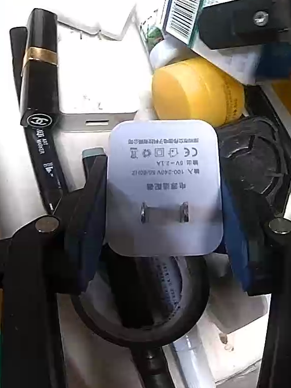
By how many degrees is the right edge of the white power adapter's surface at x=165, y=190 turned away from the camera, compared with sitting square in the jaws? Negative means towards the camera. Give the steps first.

Normal (right, down, forward): x=0.00, y=-0.04, z=-1.00
Line between the fingertips: x=1.00, y=0.01, z=-0.04
Result: 2

